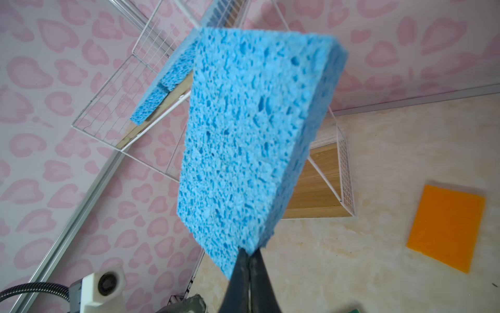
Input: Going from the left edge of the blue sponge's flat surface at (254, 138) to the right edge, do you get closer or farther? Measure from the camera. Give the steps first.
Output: Normal (right, down, forward): [-0.66, 0.11, -0.74]
Result: Closer
